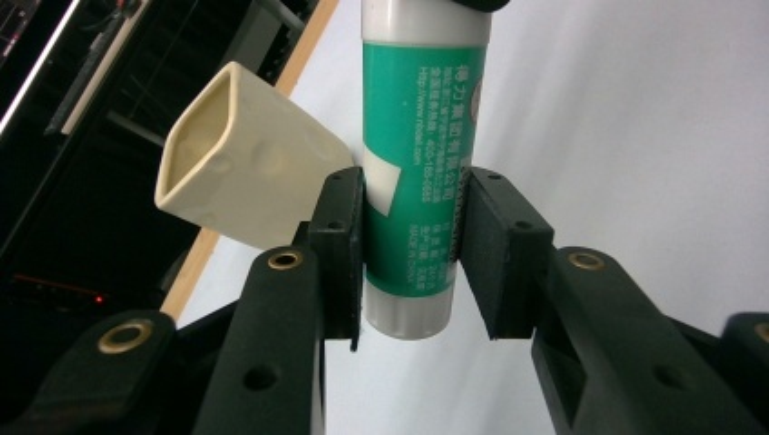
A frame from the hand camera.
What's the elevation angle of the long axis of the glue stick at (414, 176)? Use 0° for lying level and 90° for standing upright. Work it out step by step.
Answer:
Ends: upper (426, 0); lower (403, 338)
Axis, lower to upper (right, down, forward): (0.03, -0.91, -0.42)
Up: (-0.64, -0.38, -0.67)
Result: 37 degrees.
